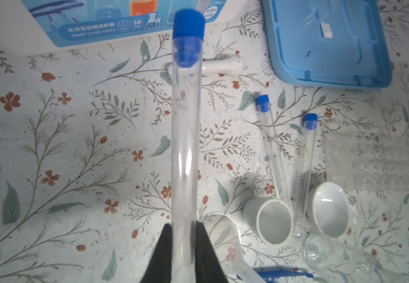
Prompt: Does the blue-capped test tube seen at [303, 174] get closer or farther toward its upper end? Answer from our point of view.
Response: farther

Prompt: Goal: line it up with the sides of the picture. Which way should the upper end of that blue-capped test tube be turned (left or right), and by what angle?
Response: turn it 8 deg left

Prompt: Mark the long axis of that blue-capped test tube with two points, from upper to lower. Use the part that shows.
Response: [312, 113] and [294, 237]

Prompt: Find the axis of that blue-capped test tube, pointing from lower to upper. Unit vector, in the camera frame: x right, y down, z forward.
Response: [0.28, -0.92, 0.26]

